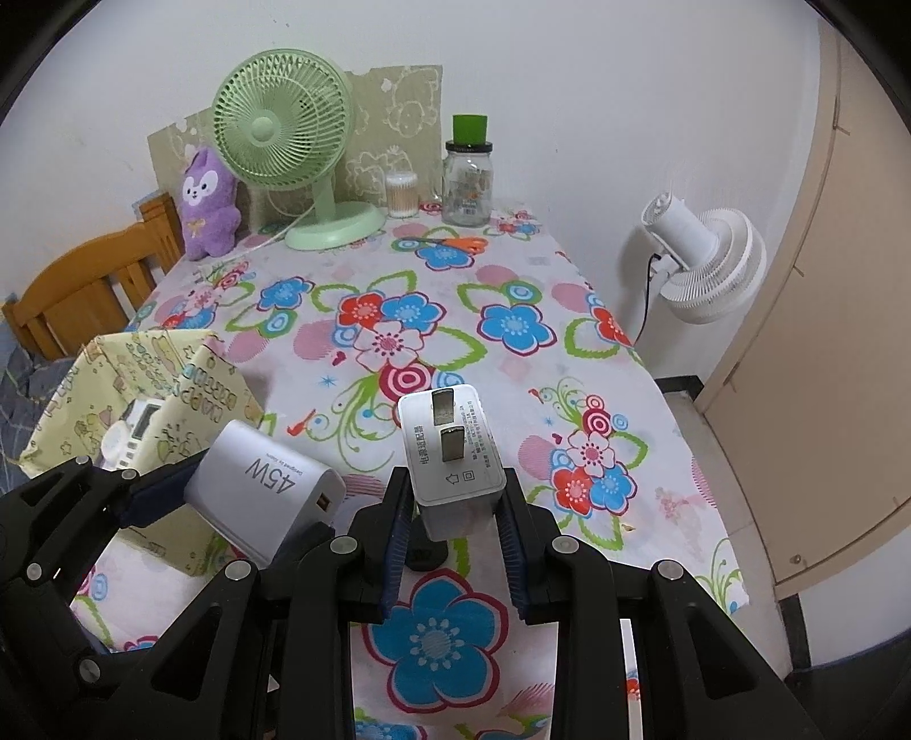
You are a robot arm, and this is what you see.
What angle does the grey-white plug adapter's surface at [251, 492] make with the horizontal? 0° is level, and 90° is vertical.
3°.
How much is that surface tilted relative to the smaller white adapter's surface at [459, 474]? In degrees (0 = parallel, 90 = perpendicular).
4°.
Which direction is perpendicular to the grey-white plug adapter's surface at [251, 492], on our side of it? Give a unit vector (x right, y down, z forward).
x=-0.01, y=-0.66, z=-0.75
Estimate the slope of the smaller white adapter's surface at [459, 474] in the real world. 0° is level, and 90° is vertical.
7°.
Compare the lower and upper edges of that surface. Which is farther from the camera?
The upper edge.
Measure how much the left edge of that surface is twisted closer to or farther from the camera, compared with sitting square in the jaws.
Farther from the camera by 2°.
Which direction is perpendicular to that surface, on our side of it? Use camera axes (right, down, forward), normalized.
x=-0.03, y=-0.61, z=-0.79
